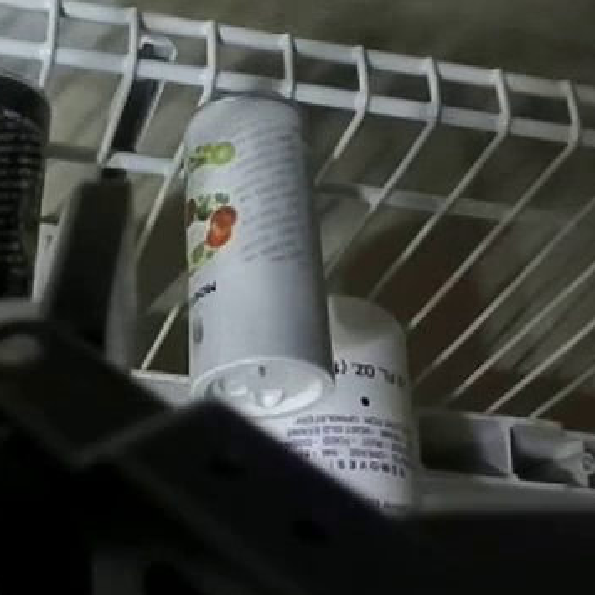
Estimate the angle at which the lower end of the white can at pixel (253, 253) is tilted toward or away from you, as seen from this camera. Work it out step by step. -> Ends: lower (264, 417); upper (243, 95)
Axis, upper to lower (right, down, forward): [0.07, 0.91, -0.40]
Result: toward by 26 degrees
